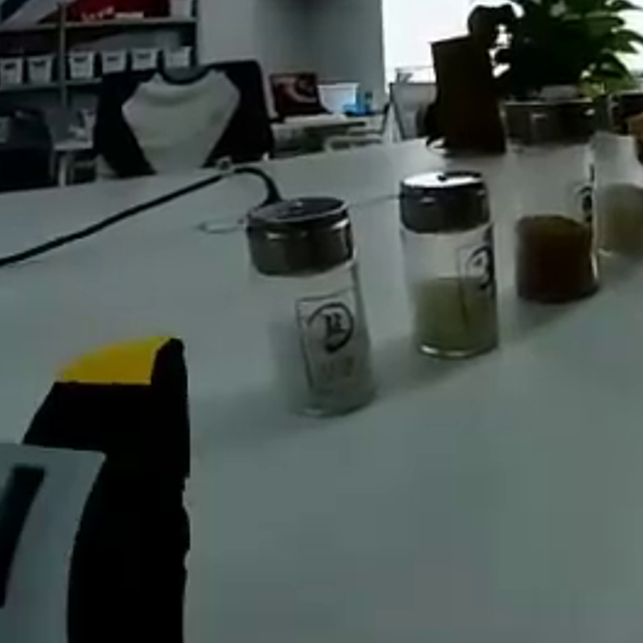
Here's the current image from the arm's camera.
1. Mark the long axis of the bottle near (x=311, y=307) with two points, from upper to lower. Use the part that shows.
(x=294, y=198) and (x=334, y=414)
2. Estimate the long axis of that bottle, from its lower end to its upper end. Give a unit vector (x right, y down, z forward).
(-0.15, -0.92, -0.36)
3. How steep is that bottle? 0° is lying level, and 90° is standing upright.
87°.
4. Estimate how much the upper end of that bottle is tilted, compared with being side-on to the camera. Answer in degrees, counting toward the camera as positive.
20
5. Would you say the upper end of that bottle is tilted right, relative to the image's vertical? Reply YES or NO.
NO
